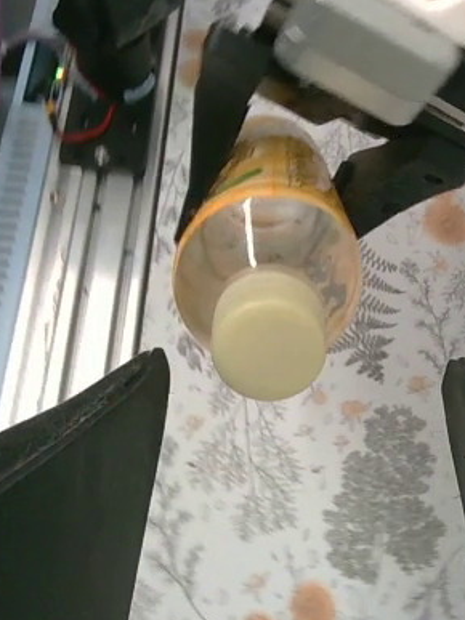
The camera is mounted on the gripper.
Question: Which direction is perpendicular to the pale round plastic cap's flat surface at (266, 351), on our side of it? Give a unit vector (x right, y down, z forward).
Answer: x=-0.04, y=0.40, z=-0.91

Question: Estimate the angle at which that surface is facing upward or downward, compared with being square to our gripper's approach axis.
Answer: upward by 28°

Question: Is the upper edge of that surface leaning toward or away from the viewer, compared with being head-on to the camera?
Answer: toward the viewer

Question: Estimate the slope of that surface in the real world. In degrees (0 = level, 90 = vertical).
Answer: 45°

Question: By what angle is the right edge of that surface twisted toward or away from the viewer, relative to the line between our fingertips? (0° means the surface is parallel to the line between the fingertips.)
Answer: away from the viewer by 5°

